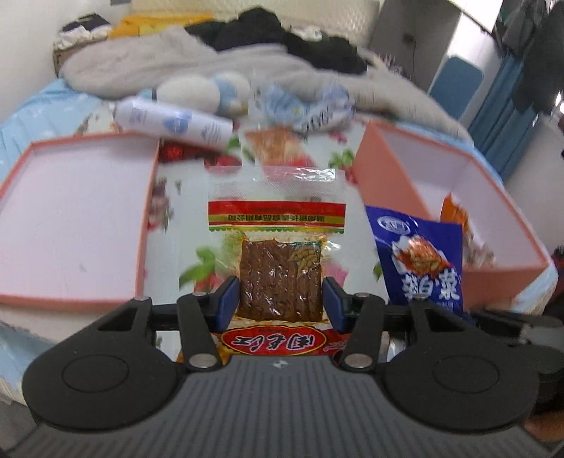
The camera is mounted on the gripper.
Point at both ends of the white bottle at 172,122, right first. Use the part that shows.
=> 230,139 and 114,108
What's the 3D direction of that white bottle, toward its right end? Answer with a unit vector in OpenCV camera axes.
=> x=0.88, y=0.20, z=0.44
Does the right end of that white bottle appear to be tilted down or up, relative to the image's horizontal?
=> Down
